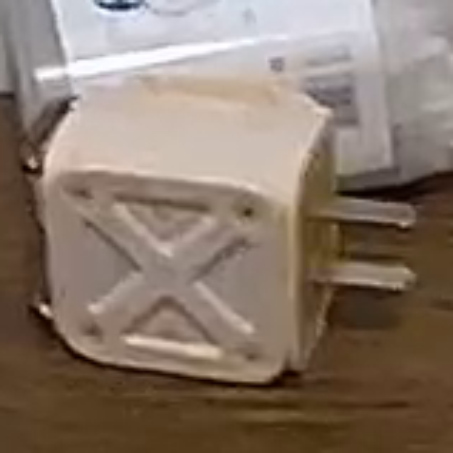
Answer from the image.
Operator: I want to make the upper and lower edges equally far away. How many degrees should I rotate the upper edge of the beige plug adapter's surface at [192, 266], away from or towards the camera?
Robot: Turn it away from the camera by 33°
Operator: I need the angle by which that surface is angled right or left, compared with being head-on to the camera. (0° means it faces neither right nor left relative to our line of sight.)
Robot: Left by 19°
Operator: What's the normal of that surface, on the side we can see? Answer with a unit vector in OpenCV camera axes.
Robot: x=-0.26, y=0.51, z=-0.82
